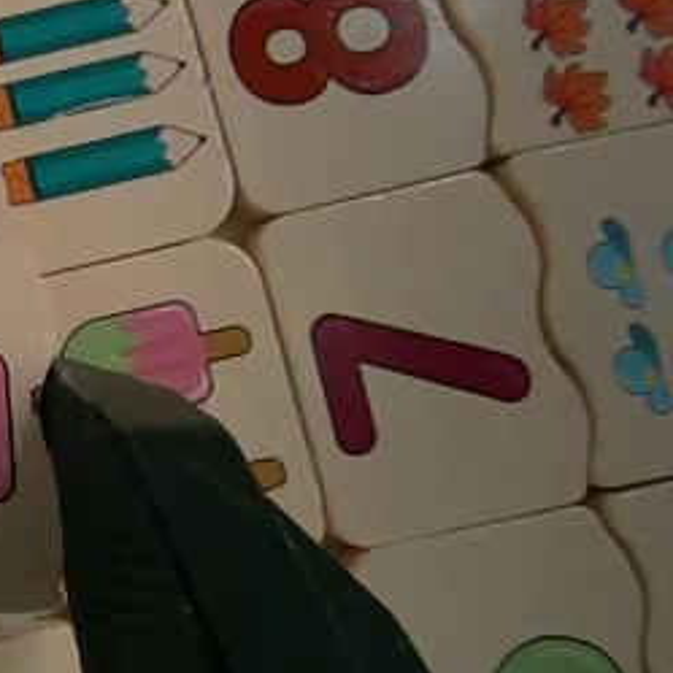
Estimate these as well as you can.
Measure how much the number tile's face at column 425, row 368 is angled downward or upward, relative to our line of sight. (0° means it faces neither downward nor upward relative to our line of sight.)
upward by 1°
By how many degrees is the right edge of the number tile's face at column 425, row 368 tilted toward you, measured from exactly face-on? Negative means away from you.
-27
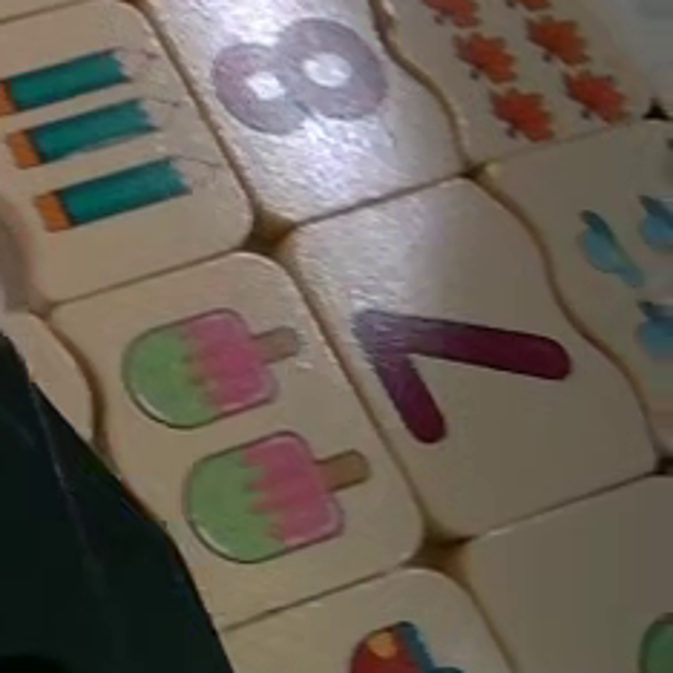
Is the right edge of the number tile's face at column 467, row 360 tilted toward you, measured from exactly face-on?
no
